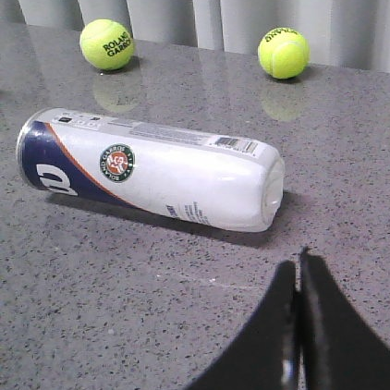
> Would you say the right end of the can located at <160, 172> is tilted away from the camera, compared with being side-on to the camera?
no
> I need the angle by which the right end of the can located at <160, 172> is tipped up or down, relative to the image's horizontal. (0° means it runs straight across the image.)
11° down
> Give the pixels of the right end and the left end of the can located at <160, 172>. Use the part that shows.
<282, 196> and <16, 142>
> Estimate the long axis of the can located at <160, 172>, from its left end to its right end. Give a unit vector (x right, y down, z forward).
(0.89, 0.20, -0.41)
